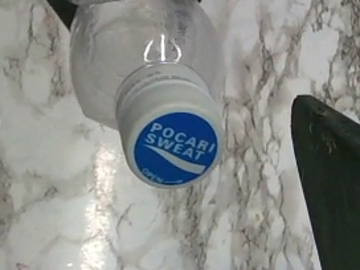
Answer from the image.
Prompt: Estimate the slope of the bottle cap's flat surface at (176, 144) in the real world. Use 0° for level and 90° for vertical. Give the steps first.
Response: Normal (right, down, forward): [0.17, 0.54, -0.82]
Up: [0.24, 0.14, -0.96]
Result: 25 deg

